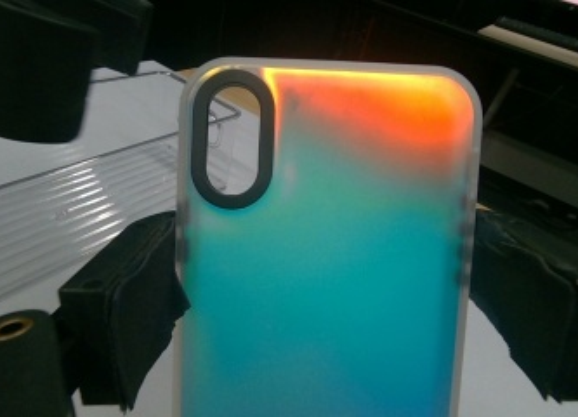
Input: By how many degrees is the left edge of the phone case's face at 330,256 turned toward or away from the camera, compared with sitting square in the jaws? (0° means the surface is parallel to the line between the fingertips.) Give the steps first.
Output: Normal (right, down, forward): (0.00, 0.08, -1.00)
Line between the fingertips: (1.00, 0.01, 0.00)
Result: 0°
